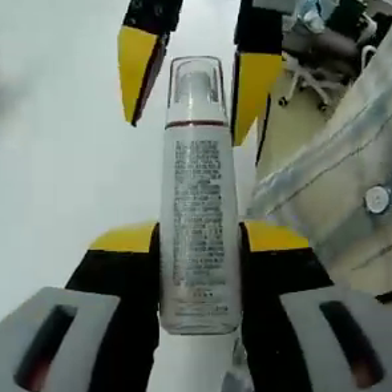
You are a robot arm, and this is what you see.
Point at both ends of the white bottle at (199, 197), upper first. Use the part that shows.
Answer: (201, 57) and (196, 334)
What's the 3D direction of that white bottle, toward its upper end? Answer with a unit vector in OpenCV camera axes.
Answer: x=0.02, y=-0.95, z=0.31
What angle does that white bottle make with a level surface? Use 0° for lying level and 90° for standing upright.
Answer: 10 deg
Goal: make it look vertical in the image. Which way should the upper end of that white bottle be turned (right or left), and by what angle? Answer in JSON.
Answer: {"turn": "left", "degrees": 1}
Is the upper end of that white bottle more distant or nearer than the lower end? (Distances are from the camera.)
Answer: More distant
